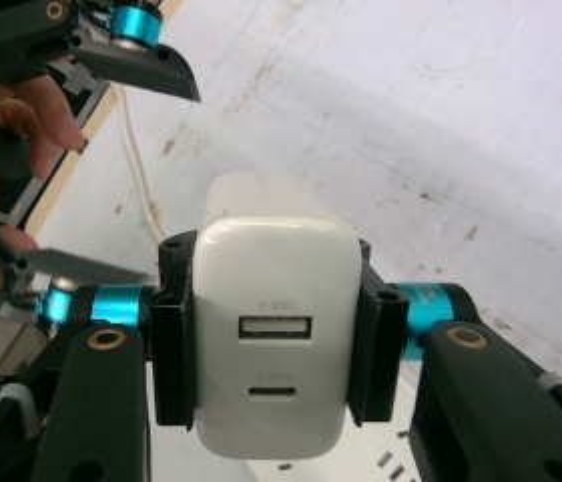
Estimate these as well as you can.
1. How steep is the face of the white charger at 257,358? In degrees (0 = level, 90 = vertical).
54°
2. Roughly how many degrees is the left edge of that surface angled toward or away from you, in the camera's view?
4° toward
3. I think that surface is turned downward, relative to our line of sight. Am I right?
yes
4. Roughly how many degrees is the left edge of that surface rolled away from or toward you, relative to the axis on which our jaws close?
2° away
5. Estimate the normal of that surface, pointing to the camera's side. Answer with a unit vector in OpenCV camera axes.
(0.12, 0.28, -0.95)
